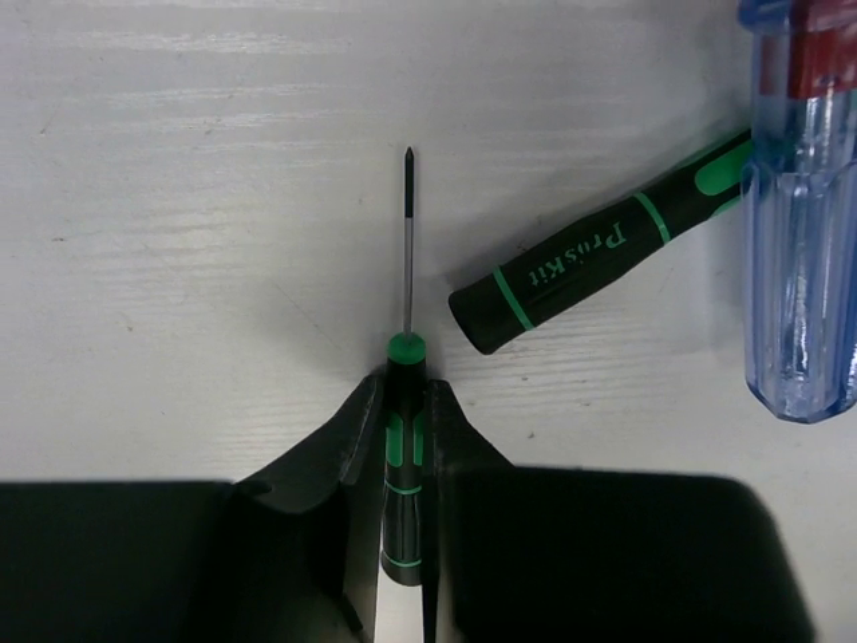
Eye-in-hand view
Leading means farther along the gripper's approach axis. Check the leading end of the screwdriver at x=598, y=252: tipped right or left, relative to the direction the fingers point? right
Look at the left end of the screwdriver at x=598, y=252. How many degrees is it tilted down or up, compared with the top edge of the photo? 32° down
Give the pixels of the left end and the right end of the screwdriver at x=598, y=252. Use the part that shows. x=464, y=334 and x=761, y=151
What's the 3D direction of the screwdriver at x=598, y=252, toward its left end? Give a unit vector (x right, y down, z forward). [-0.84, 0.53, 0.16]
